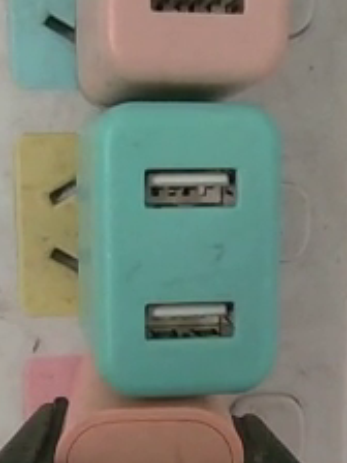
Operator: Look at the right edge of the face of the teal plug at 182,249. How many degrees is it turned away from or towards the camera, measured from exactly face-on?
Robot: Away from the camera by 8°
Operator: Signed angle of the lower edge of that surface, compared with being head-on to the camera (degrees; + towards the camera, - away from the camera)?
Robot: -6
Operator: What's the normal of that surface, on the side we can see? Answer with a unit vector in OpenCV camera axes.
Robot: [0.12, 0.08, -0.99]
